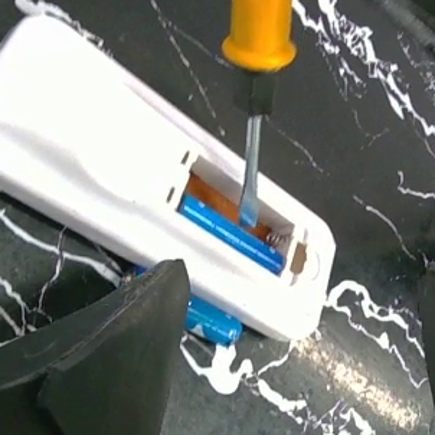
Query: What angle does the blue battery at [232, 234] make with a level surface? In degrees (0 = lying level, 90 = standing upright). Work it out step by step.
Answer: Ends: left [180, 202]; right [283, 267]
Axis, right to left (right, down, forward): x=-0.77, y=-0.50, z=-0.40
Up: x=0.60, y=-0.17, z=-0.78
Result: 4 deg.
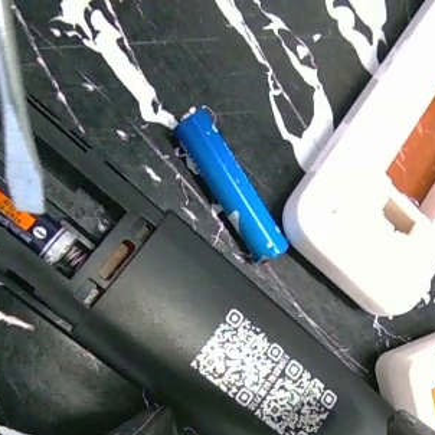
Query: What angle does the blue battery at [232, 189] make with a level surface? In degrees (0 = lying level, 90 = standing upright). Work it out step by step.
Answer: Ends: upper [185, 114]; lower [275, 258]
Axis, lower to upper (right, down, forward): x=-0.54, y=-0.84, z=-0.01
Up: x=0.32, y=-0.16, z=-0.93
Result: 2 deg.
